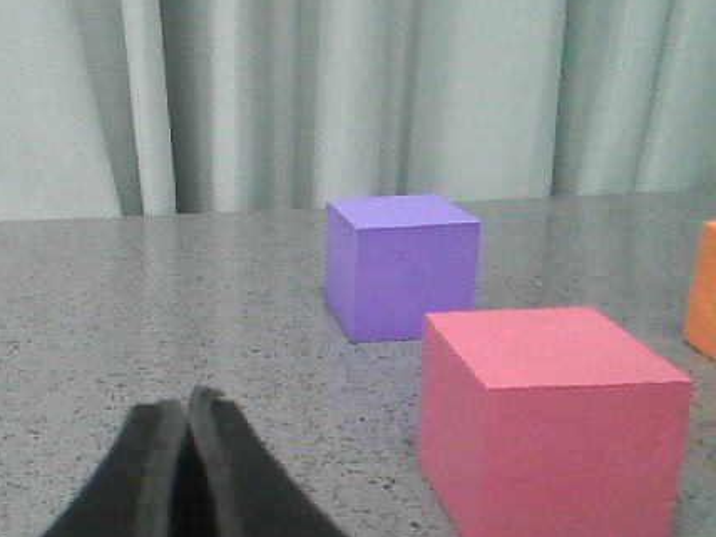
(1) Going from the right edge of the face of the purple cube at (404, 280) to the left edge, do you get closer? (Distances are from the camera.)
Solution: Yes.
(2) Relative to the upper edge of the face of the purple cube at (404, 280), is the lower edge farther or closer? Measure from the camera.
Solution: Farther.
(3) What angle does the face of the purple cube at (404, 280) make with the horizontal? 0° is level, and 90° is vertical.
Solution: 90°.
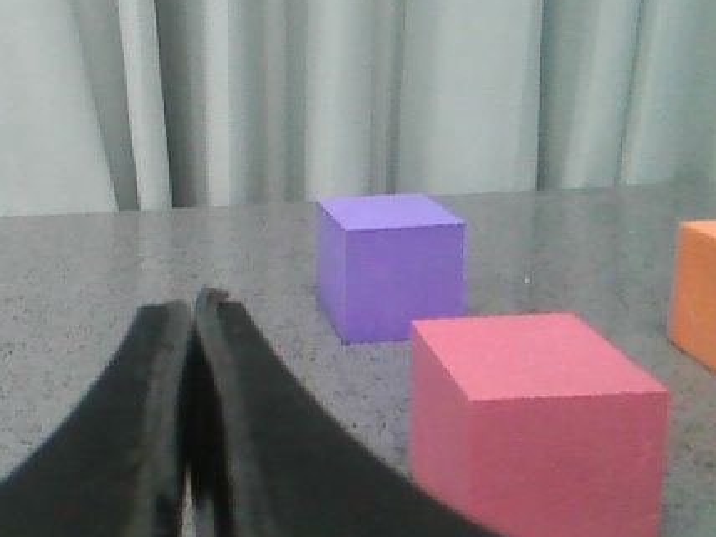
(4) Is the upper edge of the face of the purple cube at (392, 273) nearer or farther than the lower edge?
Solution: Nearer.
